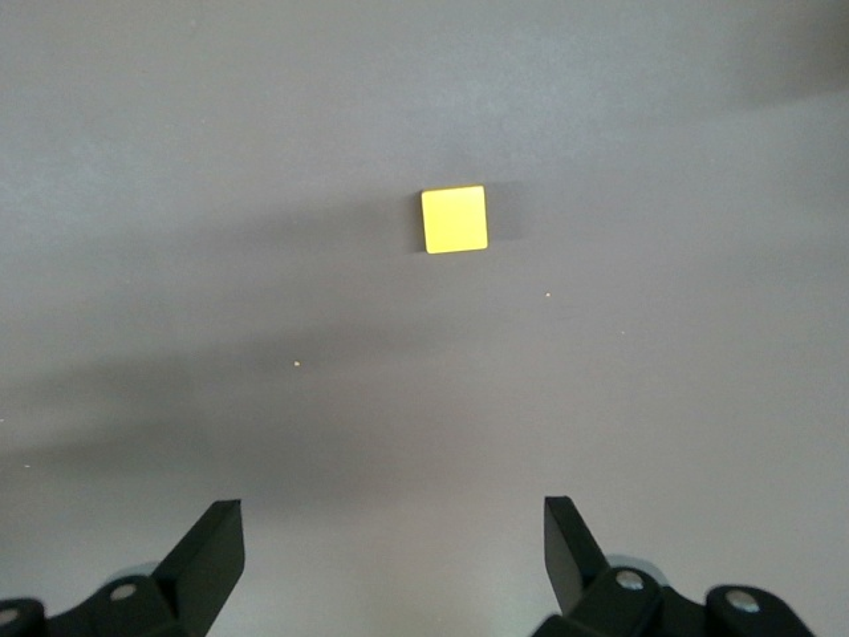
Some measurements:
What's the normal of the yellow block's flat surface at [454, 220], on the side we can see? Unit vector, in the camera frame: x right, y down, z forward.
x=-0.03, y=0.27, z=-0.96
